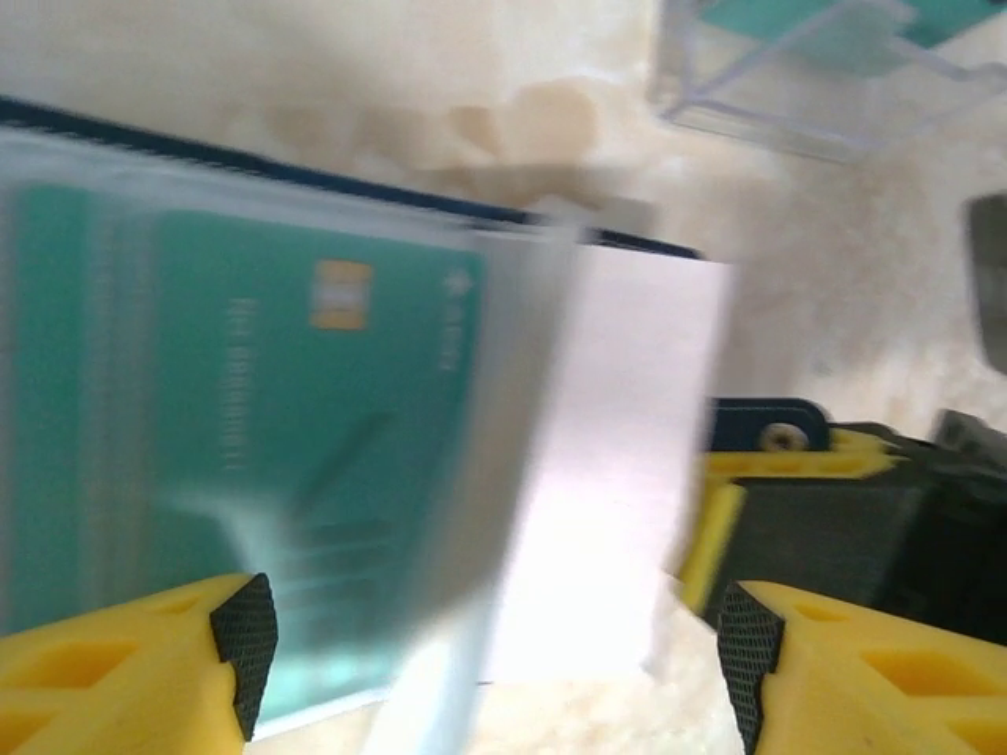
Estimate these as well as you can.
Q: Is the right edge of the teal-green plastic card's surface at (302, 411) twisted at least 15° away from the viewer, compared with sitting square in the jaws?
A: yes
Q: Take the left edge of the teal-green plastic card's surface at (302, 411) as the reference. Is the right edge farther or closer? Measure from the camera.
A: farther
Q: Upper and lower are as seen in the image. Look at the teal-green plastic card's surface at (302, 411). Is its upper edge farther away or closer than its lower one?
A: closer
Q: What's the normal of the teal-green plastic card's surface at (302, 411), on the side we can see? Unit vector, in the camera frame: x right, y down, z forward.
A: x=0.57, y=0.21, z=-0.80
